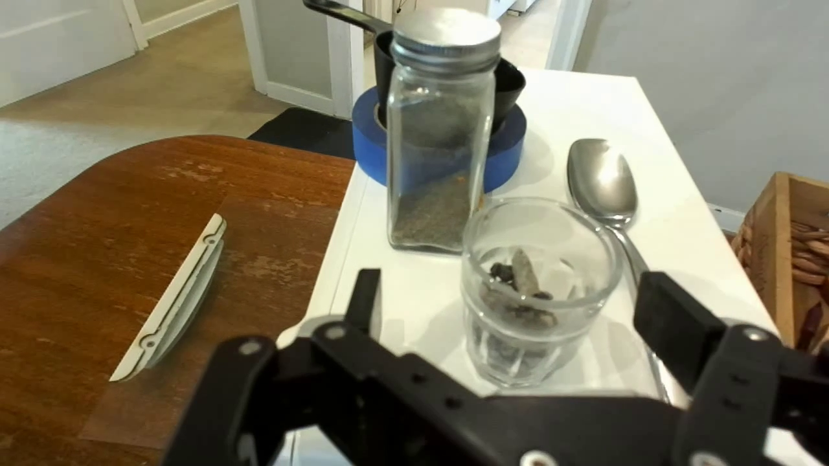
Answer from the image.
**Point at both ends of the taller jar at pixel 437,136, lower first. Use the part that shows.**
424,251 and 452,7

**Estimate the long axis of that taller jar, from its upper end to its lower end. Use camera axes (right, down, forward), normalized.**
[-0.07, 0.75, 0.66]

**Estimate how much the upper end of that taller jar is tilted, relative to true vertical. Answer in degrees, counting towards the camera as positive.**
-1

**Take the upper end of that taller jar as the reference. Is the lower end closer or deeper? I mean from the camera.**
deeper

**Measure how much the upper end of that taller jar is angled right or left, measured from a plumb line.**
1° right

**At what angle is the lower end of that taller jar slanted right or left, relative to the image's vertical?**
6° left

